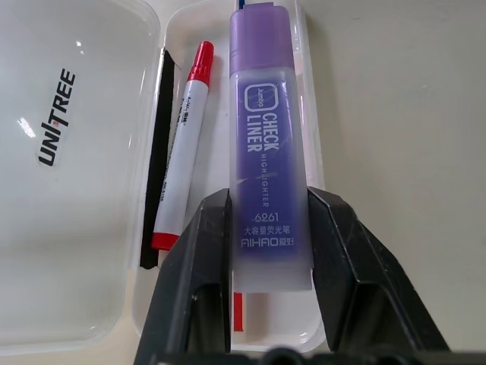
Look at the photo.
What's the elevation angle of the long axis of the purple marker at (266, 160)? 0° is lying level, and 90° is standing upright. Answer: 5 deg.
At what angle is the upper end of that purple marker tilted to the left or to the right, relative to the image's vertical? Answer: 3 deg left.
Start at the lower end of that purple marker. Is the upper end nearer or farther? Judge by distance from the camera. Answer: Farther.
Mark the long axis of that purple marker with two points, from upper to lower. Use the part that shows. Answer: (259, 3) and (273, 308)
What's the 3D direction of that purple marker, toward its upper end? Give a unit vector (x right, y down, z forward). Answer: [-0.02, -0.96, 0.28]
